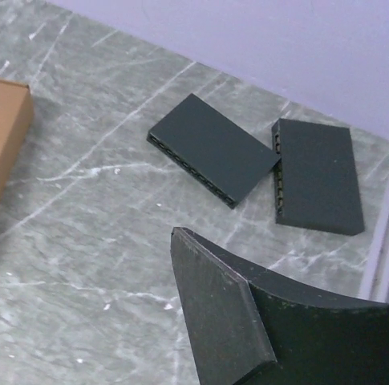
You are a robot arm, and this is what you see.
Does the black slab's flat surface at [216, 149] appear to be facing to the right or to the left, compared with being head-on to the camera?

to the right

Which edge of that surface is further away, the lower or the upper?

the upper edge

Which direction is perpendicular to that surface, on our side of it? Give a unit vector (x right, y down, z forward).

(0.26, -0.41, -0.88)

